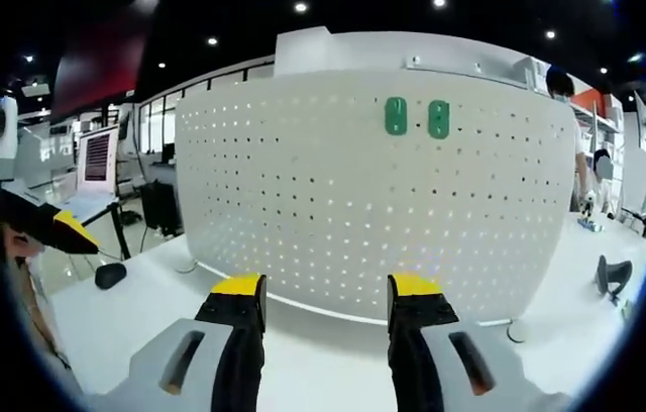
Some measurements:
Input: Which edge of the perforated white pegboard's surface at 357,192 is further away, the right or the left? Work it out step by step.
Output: Normal (right, down, forward): x=-0.33, y=0.29, z=-0.90
Result: Left
